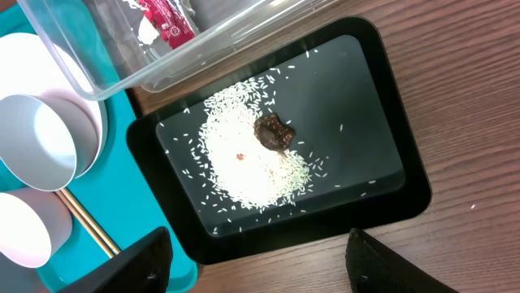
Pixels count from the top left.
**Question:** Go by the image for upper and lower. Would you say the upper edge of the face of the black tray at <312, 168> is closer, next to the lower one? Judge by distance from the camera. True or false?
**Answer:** true

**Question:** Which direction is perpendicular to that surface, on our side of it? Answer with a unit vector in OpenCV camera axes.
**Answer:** [-0.22, 0.29, -0.93]

